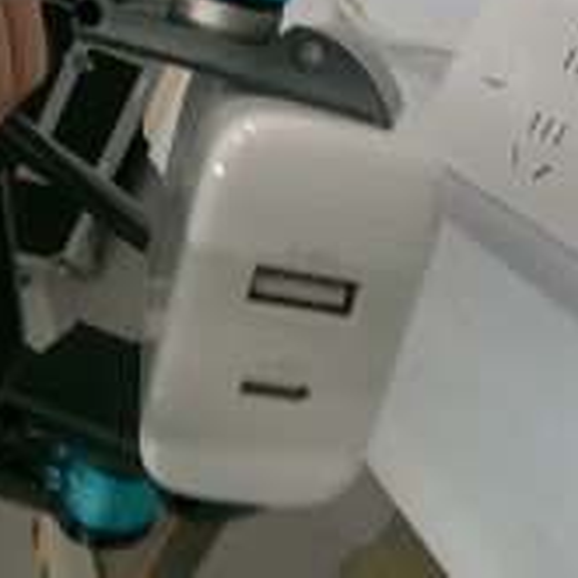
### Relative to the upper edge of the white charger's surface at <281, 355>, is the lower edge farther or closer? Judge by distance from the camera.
Farther.

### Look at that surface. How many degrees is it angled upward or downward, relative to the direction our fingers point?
Down by 1°.

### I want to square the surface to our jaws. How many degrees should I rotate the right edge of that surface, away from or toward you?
Turn it toward me by 4°.

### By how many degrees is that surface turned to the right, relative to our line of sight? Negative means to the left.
6

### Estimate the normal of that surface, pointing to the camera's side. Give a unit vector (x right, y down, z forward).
[0.10, 0.49, -0.87]

